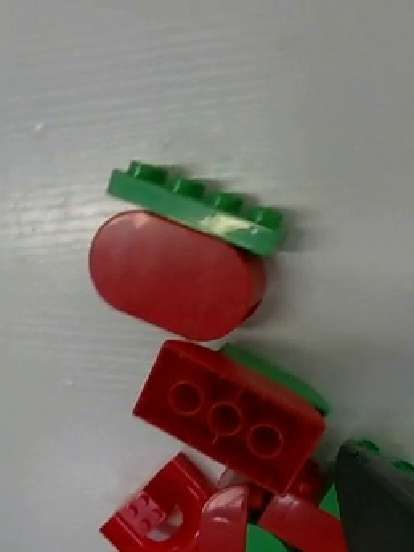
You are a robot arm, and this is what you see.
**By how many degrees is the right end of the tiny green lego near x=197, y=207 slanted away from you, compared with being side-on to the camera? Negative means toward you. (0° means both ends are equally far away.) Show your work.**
Ends: right x=281, y=242; left x=112, y=171
Axis, left to right (right, down, forward): (0.89, 0.40, -0.22)
Result: -16

